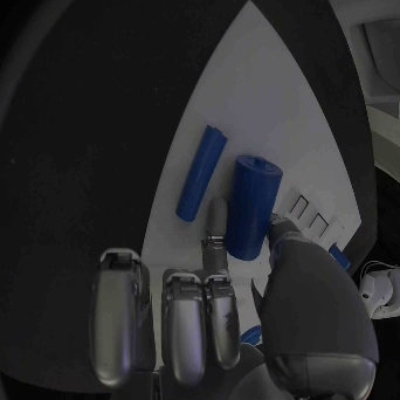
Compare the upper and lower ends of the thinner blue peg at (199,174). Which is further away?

lower

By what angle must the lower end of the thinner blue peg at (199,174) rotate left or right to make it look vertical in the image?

turn it right by 21 degrees

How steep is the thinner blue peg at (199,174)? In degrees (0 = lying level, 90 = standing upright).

1 degree

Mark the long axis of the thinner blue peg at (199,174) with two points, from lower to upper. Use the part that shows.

(183,219) and (218,129)

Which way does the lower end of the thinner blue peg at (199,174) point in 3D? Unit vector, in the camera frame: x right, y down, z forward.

x=-0.41, y=0.86, z=0.30

